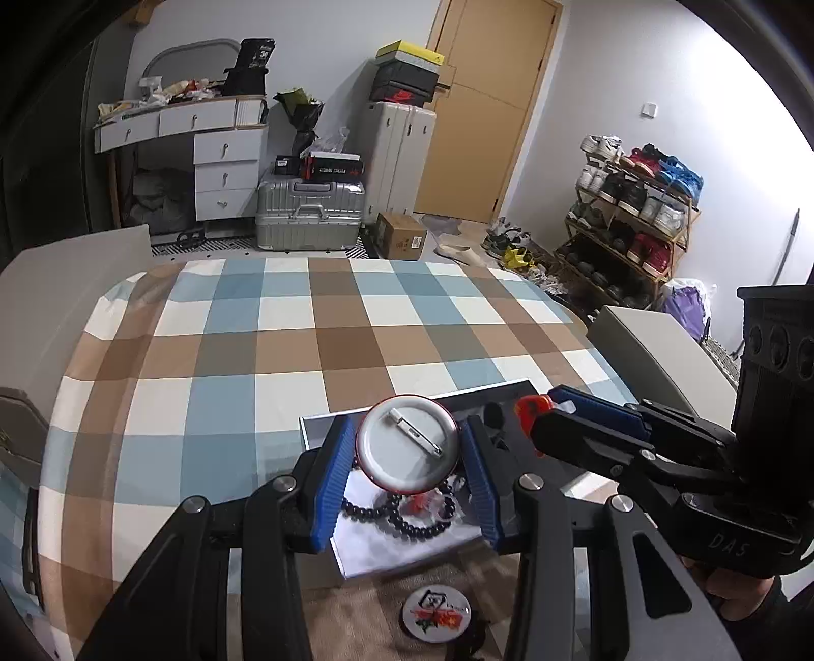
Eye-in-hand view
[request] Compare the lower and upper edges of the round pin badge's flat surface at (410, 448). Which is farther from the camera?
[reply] The upper edge
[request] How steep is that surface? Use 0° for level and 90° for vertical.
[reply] 17°
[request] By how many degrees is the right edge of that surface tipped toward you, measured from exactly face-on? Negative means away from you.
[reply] -2
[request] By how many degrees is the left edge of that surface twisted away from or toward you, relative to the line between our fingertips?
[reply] Toward me by 1°
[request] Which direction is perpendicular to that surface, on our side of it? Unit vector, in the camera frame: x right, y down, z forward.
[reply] [0.02, -0.64, -0.77]
